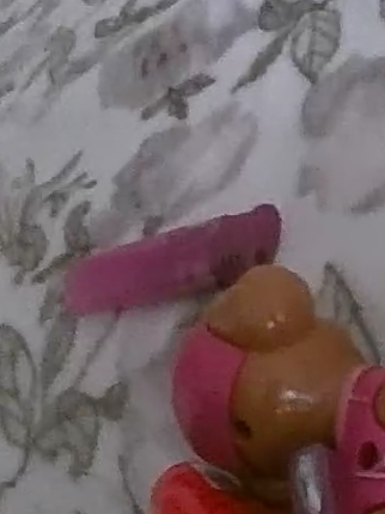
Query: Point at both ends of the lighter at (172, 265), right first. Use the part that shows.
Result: (284, 232) and (63, 301)
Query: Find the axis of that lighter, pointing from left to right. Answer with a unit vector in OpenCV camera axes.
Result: x=0.73, y=-0.19, z=-0.65
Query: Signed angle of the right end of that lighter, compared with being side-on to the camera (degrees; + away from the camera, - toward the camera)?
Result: -44
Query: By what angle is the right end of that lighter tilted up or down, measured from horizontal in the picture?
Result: Up by 17°.
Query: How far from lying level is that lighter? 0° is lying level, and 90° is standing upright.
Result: 1°.
